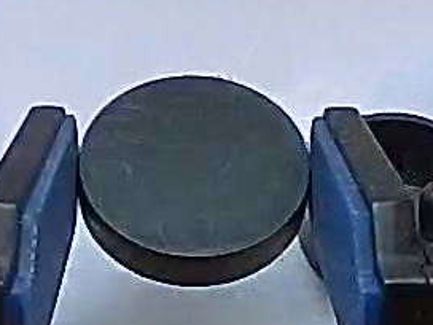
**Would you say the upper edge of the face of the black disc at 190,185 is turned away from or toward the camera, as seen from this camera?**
away

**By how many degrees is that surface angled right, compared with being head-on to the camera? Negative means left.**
0

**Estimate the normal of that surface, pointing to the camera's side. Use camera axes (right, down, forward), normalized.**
x=0.02, y=-0.59, z=-0.81

